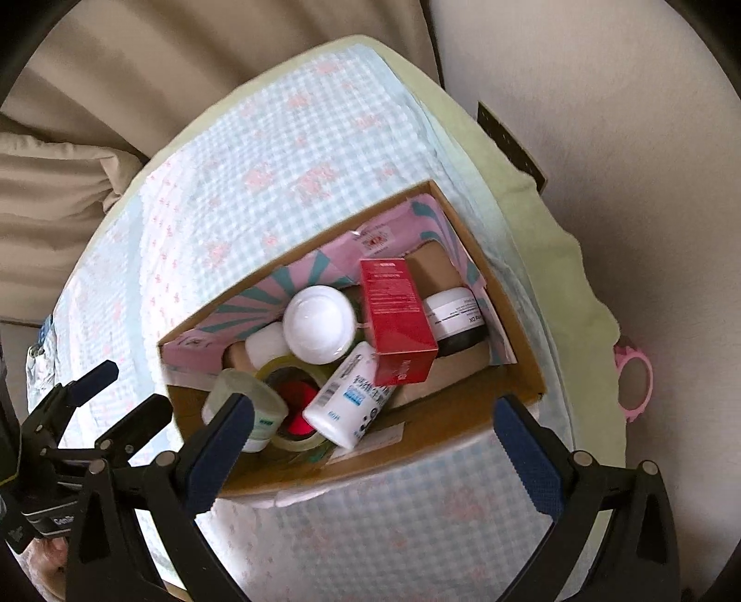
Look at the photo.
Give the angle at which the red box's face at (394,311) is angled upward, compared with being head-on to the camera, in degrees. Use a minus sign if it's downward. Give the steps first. Normal (right, down, forward): x=0.07, y=-0.67, z=-0.74
Result: 40
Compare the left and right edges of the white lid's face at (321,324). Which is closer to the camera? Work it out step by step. Normal (right, down, forward): x=-0.25, y=-0.11, z=-0.96
Result: right
